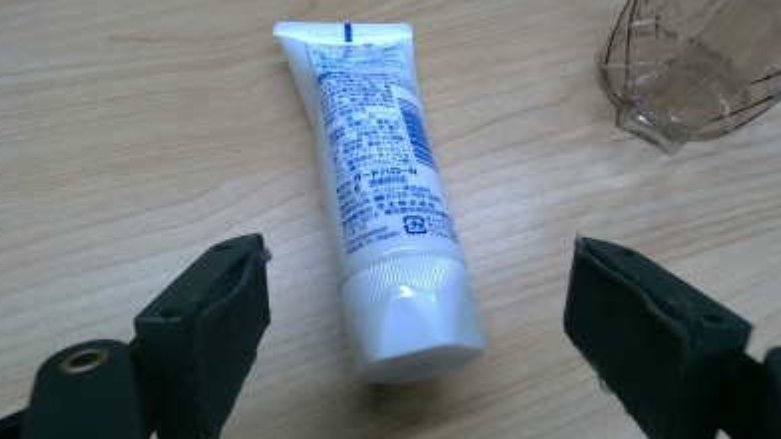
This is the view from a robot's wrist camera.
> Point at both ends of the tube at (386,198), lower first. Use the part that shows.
(429,379) and (339,5)
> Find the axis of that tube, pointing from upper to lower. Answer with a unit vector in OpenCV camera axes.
(0.19, 0.82, -0.54)
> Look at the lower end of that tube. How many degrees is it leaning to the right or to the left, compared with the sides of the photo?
Right by 13°.
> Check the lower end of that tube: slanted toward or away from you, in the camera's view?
Toward.
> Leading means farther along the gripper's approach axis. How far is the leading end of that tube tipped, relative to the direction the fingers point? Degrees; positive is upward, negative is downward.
40
